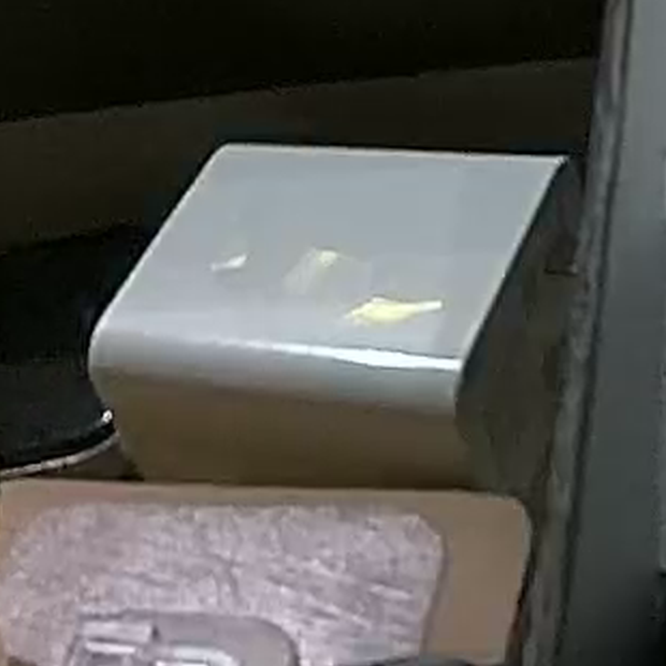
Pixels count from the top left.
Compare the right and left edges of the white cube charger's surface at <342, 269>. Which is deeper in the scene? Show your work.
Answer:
Normal (right, down, forward): [-0.28, -0.70, -0.66]
Result: The left edge.
